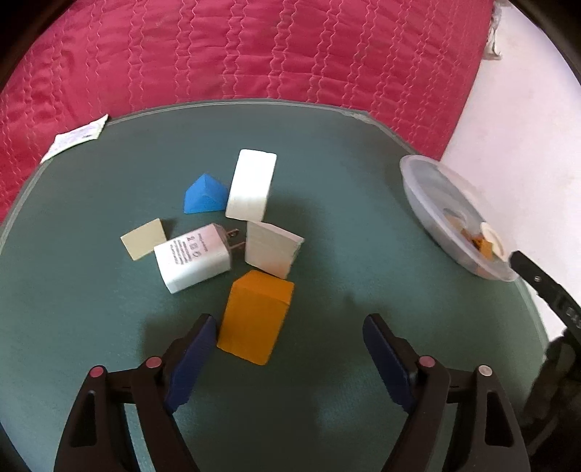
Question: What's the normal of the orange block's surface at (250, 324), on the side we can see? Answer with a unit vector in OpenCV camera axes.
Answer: x=-0.09, y=-0.01, z=-1.00

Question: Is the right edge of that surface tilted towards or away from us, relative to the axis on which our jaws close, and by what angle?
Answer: Towards by 5°

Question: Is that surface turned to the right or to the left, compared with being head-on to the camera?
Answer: Left

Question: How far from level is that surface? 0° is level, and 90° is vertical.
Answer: 44°

